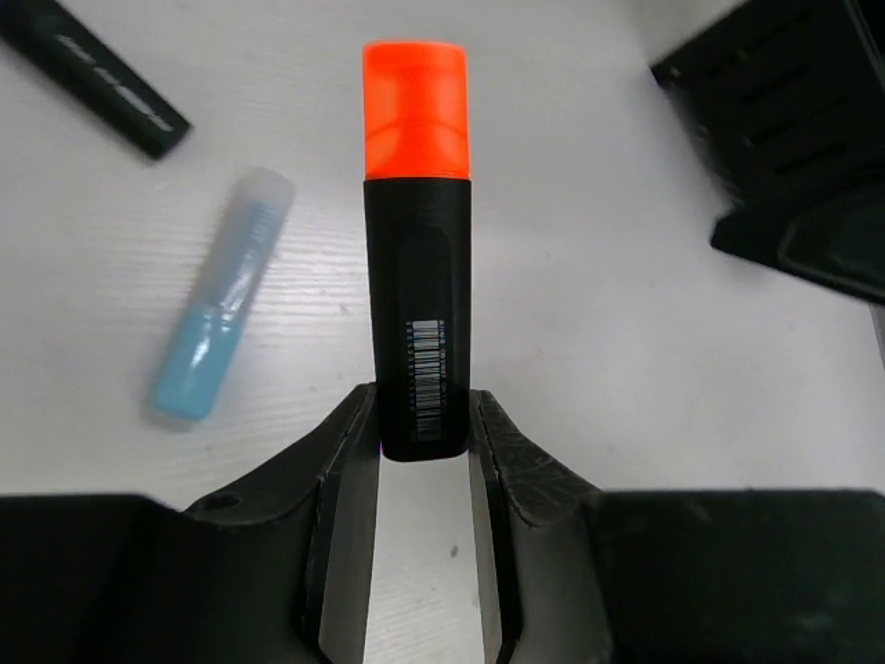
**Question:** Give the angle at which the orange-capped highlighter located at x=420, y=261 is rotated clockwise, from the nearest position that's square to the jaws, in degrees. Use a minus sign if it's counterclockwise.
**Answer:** 0

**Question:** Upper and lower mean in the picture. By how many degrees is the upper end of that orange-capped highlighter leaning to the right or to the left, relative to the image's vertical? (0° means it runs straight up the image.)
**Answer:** 1° left

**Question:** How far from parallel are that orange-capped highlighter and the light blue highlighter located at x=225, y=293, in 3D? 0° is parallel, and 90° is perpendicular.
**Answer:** 38°

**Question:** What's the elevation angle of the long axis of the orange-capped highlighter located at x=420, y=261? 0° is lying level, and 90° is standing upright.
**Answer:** 18°

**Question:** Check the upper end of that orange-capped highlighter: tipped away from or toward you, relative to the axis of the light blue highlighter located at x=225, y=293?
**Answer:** toward

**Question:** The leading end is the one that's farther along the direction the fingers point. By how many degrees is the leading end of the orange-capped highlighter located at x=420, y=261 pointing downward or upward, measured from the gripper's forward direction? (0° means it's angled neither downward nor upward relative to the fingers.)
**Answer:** 49° up

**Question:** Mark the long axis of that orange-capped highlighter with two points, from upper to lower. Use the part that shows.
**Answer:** x=418, y=42 and x=422, y=460

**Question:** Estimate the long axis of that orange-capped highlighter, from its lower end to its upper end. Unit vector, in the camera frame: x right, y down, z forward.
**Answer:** (0.00, -0.99, -0.15)

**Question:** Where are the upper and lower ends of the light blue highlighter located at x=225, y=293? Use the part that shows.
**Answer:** x=272, y=171 and x=178, y=418

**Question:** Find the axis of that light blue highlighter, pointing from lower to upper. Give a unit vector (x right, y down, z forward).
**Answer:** (0.13, -0.87, 0.47)

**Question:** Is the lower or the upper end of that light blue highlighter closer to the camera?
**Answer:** lower

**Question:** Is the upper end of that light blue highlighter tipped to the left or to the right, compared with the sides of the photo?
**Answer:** right

